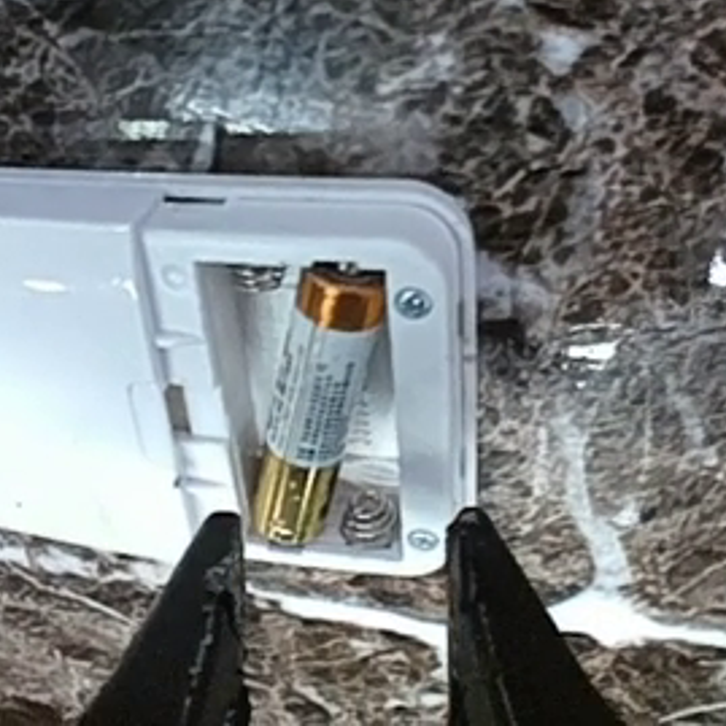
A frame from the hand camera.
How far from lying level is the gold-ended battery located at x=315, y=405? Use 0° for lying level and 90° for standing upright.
0 degrees
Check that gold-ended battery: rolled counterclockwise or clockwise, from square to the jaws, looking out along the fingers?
clockwise
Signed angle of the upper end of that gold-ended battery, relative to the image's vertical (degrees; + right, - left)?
14
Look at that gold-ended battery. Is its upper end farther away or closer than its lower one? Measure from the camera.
closer
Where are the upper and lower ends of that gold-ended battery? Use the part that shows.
x=348, y=266 and x=281, y=545
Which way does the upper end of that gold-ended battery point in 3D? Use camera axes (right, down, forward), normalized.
(0.20, -0.77, -0.61)
